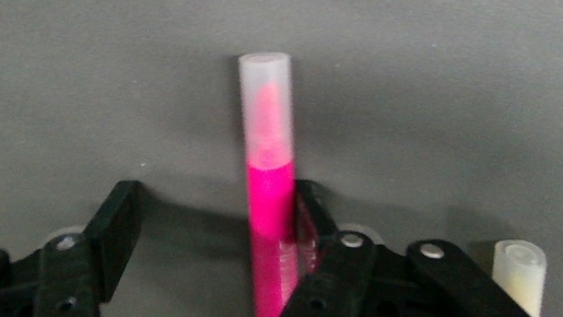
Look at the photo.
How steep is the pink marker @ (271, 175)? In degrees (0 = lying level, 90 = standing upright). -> 0 deg.
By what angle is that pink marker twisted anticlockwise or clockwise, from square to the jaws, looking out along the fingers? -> Anticlockwise by 2 deg.
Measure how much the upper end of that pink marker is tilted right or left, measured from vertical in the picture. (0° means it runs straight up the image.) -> Left by 2 deg.
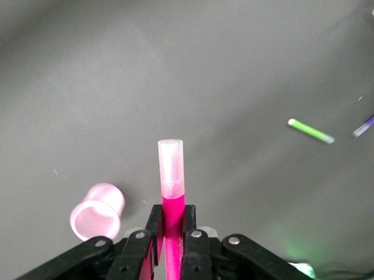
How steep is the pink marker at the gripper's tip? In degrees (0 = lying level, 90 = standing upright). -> 9 deg.
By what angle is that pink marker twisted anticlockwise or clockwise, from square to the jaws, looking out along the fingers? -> 0 deg.
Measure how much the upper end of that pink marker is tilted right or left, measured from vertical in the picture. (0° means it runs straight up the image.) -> Left by 2 deg.
